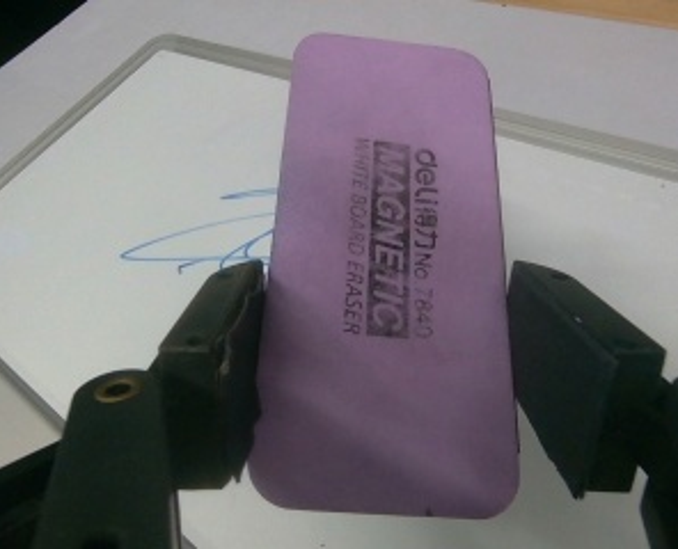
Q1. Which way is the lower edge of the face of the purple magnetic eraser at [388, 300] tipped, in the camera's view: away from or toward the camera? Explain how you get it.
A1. Normal (right, down, forward): x=0.04, y=-0.32, z=-0.95
Result: Toward.

